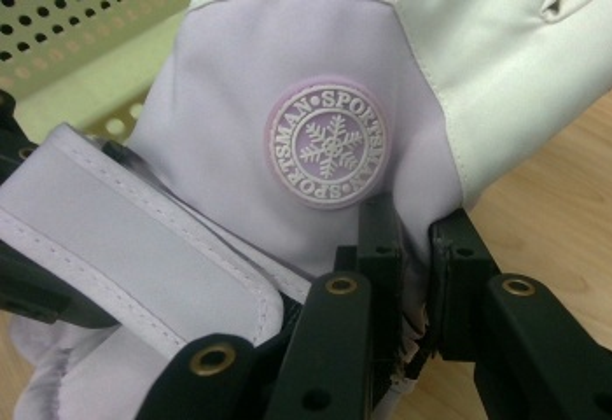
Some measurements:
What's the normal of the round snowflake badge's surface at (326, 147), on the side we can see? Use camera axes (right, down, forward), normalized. x=-0.10, y=0.30, z=-0.95
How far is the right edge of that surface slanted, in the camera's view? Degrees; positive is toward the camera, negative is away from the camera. 3
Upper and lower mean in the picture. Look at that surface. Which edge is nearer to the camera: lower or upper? The upper edge.
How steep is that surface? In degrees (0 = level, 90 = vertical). 50 degrees.
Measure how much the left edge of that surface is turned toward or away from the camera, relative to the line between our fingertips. 3 degrees toward the camera.
